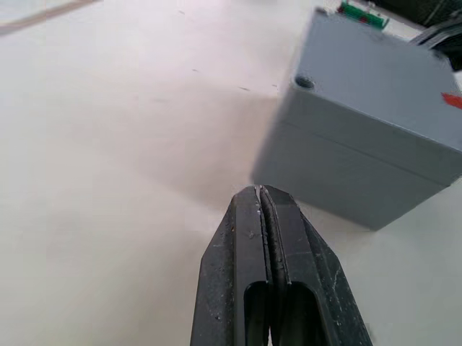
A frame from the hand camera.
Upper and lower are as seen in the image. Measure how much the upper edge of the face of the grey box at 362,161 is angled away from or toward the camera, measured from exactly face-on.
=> toward by 42 degrees
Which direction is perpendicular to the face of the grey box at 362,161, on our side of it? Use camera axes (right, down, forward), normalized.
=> (-0.27, 0.70, -0.66)
